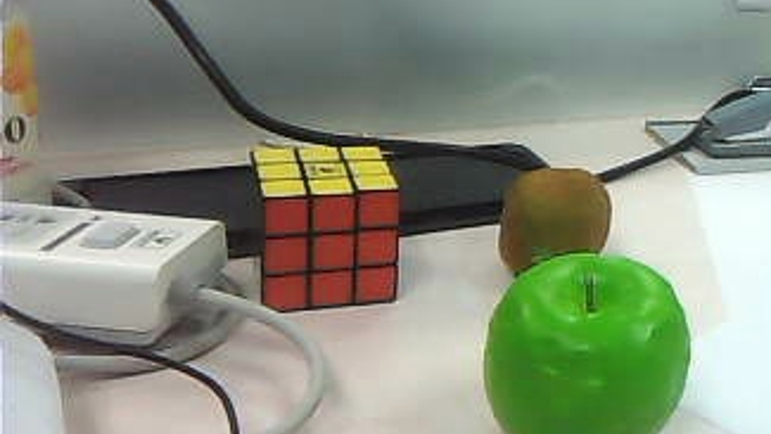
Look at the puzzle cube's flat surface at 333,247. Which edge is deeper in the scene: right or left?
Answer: the right edge
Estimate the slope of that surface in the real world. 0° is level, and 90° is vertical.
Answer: 88 degrees
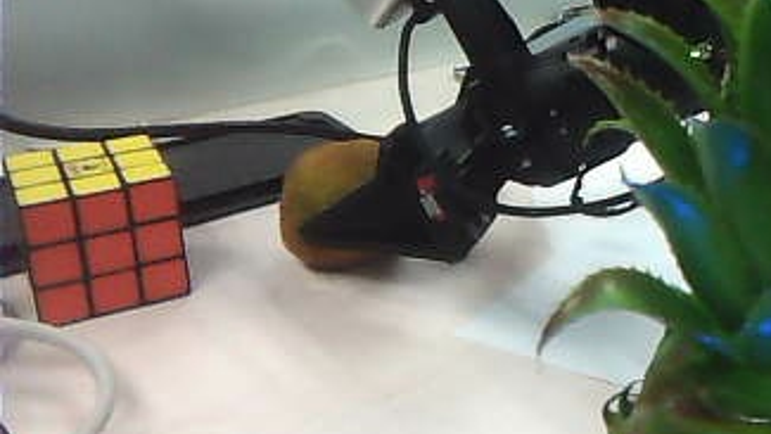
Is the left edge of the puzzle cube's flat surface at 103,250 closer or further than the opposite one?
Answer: closer
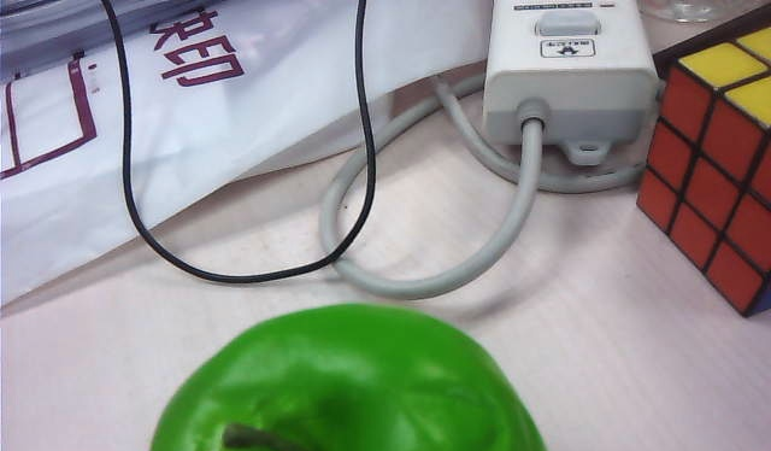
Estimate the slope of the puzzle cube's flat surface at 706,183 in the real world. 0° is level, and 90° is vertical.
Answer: 89 degrees
